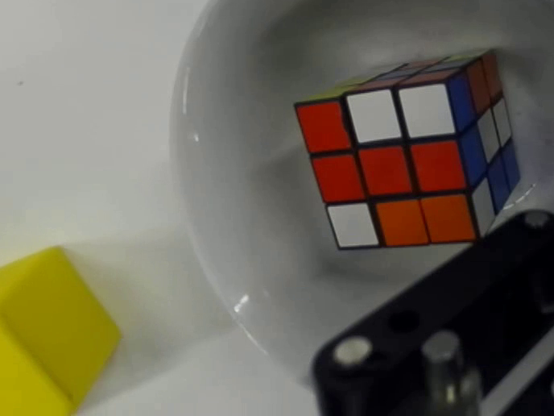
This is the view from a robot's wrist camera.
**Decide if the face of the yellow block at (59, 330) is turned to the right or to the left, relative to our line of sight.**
to the right

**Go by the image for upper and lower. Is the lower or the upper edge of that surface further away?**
the upper edge

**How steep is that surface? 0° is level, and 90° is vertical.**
89°

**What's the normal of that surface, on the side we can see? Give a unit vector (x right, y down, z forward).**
x=0.88, y=-0.39, z=-0.25

